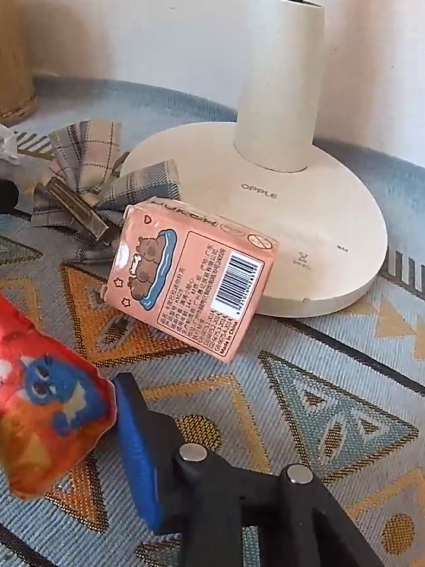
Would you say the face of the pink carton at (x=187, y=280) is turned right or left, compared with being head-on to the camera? left
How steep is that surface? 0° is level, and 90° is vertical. 51°
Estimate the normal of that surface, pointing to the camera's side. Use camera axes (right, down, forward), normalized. (-0.20, 0.12, -0.97)
